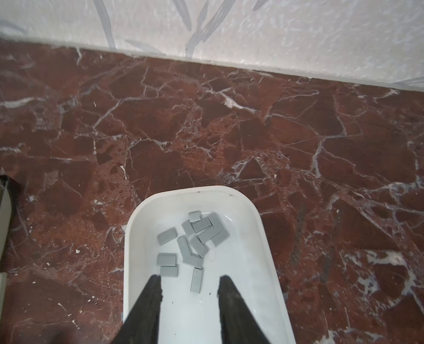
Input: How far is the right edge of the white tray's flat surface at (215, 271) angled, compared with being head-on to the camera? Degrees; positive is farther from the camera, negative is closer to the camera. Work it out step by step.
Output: Normal (right, down, forward): (0.09, -0.42, -0.90)
Result: 6
